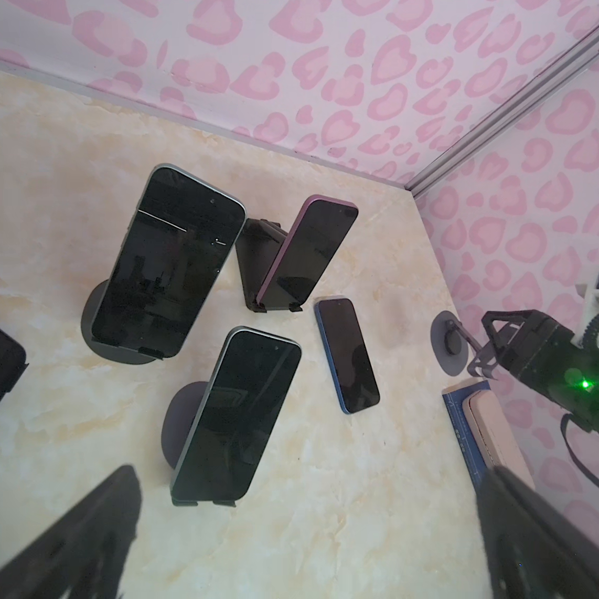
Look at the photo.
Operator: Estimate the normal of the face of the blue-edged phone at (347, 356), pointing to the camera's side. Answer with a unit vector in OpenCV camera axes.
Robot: [0.57, -0.36, -0.74]
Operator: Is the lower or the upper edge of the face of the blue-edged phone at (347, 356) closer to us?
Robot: Lower.
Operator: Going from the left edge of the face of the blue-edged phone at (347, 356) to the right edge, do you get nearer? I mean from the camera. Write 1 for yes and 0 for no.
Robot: 0
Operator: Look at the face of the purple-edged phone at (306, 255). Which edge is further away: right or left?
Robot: Right.
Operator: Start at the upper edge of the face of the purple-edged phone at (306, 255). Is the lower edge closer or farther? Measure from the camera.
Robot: Farther.
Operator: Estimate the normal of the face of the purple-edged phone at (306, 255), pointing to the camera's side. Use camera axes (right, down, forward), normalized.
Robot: [0.41, 0.73, -0.54]
